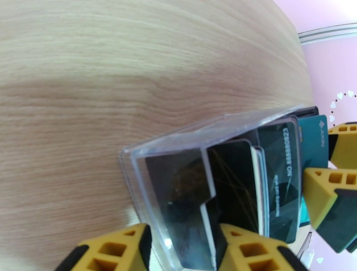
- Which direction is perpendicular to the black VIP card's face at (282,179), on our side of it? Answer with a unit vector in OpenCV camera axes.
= x=-0.24, y=0.16, z=-0.96
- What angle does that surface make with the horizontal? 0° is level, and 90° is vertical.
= 53°
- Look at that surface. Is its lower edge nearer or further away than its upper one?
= Further away
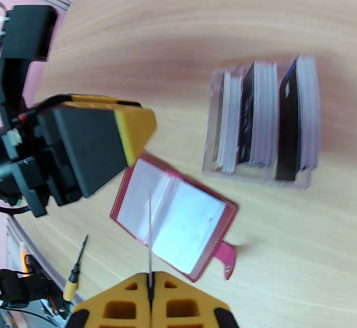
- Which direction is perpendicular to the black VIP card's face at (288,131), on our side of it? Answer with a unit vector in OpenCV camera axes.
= x=-0.99, y=-0.15, z=-0.07
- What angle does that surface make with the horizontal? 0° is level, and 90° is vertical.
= 56°
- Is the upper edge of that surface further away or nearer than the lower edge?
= Further away
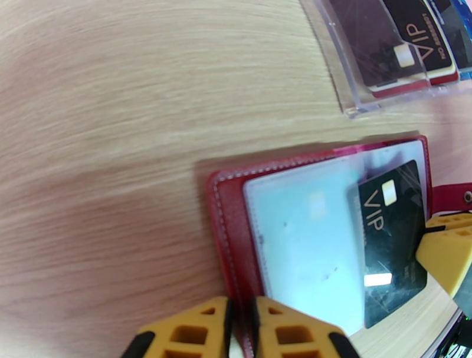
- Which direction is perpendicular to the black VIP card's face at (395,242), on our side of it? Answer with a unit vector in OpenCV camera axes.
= x=0.13, y=0.02, z=-0.99
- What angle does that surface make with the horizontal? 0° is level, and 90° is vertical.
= 11°
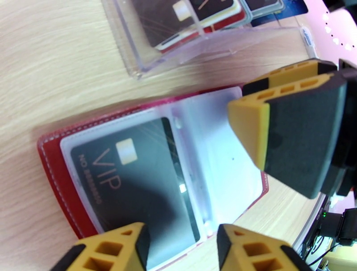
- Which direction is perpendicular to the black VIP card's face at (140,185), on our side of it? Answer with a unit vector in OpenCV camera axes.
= x=0.52, y=-0.01, z=-0.85
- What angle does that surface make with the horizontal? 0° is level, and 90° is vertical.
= 1°
